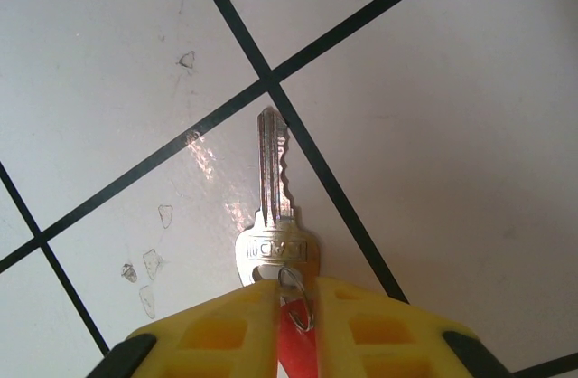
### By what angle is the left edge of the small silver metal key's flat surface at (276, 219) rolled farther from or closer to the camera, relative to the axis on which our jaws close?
15° farther

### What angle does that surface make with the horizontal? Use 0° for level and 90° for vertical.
2°

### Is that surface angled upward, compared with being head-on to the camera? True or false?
False

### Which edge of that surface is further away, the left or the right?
Left

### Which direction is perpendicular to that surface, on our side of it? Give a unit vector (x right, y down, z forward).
x=-0.27, y=0.18, z=-0.95

